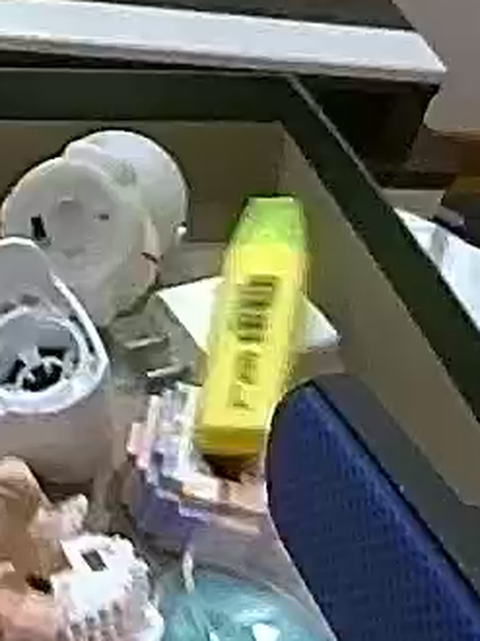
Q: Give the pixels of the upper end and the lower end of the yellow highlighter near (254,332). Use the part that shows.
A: (278,195) and (224,467)
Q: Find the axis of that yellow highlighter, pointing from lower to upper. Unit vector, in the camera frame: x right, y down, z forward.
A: x=0.13, y=-0.68, z=0.72
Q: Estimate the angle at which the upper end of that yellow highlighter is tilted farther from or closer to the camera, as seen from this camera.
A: farther from the camera by 46°
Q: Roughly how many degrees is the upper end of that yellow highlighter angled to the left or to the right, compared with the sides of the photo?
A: to the right by 11°
